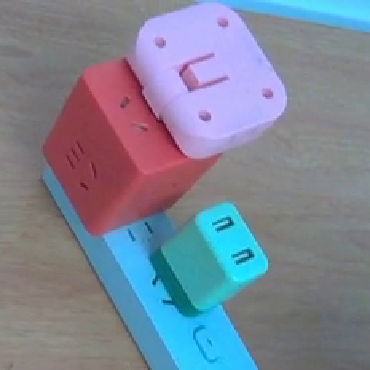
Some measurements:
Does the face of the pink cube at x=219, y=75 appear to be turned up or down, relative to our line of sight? up
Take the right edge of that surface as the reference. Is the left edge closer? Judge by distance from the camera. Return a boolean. true
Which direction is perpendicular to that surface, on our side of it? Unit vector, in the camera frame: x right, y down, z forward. x=0.41, y=-0.48, z=-0.77
